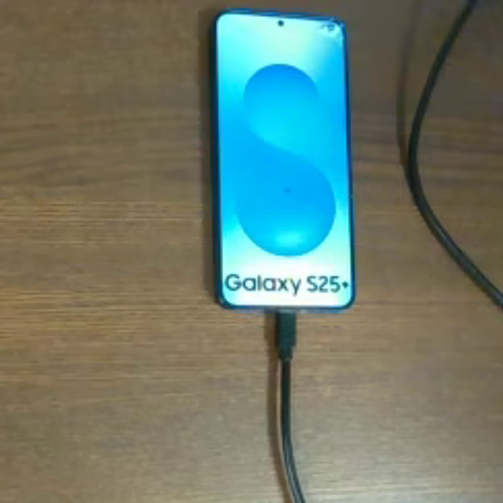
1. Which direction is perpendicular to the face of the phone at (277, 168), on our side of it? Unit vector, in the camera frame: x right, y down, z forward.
[0.37, -0.22, -0.90]
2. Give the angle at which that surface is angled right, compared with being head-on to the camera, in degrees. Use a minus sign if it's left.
25
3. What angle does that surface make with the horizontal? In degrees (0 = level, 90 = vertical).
3 degrees
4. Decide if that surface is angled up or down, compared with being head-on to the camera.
up
